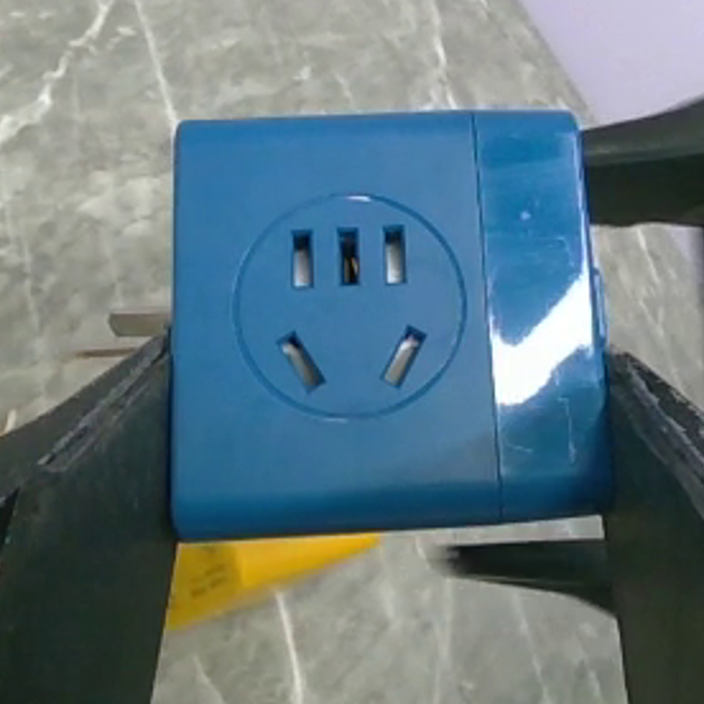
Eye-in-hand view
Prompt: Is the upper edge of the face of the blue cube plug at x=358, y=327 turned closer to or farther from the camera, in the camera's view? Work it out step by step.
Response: Normal (right, down, forward): [-0.03, -0.18, -0.98]
Result: Farther.

